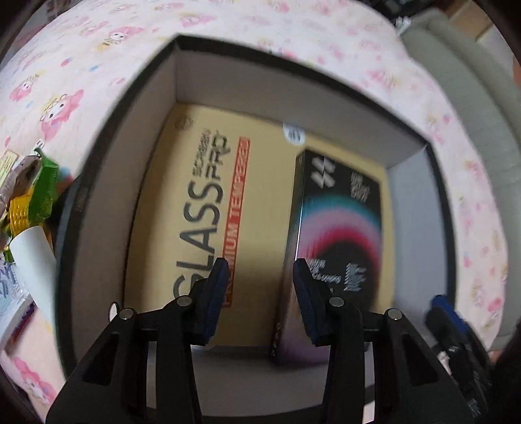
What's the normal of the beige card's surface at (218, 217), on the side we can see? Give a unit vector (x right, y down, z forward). [0.30, -0.26, -0.92]
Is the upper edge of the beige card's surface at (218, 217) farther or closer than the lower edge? Farther
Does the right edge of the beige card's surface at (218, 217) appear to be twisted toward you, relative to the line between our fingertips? No
